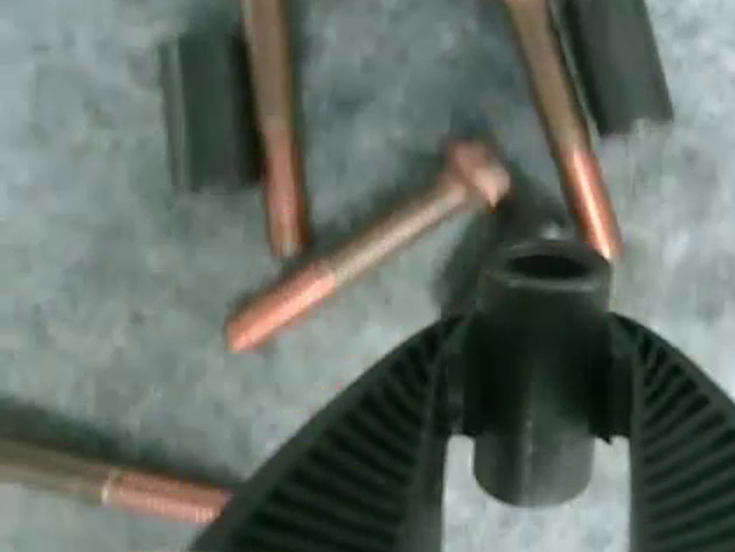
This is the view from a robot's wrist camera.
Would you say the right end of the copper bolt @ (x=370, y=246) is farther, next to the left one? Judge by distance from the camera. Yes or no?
no

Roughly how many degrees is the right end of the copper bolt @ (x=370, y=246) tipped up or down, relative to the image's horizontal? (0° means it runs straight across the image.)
up by 33 deg

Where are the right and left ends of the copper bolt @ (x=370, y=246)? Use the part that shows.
(x=500, y=161) and (x=226, y=342)

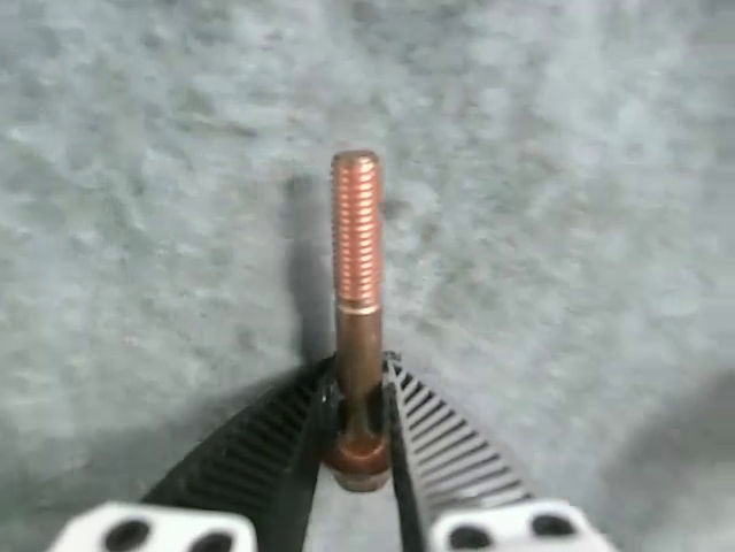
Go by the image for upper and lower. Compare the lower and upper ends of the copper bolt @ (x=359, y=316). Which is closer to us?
upper

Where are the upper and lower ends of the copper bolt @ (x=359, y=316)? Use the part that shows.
(x=356, y=151) and (x=362, y=490)

